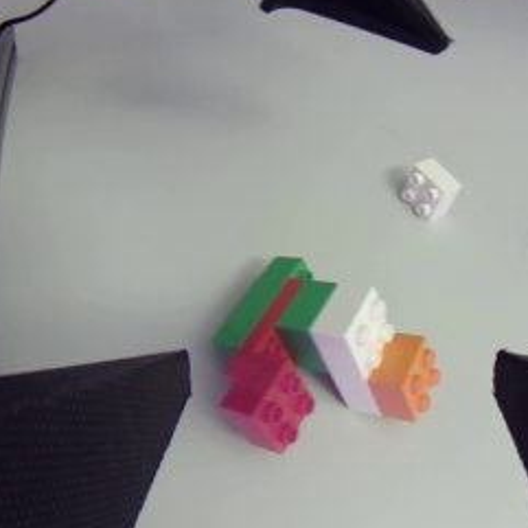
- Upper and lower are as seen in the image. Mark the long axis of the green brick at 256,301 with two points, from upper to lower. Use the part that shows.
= 293,253 and 219,349
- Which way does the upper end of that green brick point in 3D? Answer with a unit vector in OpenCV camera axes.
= (0.55, -0.67, 0.50)
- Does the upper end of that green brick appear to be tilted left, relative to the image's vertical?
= no
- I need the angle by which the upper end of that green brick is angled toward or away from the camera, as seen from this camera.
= away from the camera by 27 deg
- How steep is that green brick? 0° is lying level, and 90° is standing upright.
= 4 deg
